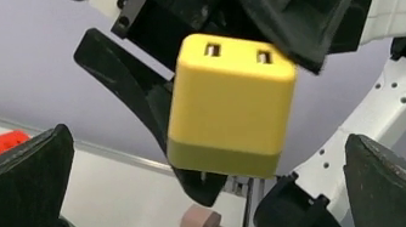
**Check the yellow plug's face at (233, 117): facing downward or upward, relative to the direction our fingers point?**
Up.

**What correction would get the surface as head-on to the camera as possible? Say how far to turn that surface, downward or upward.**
Turn it 25° up.

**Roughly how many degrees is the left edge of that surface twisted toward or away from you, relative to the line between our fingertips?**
1° toward.

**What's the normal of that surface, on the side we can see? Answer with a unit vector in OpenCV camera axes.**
x=-0.03, y=0.42, z=-0.91

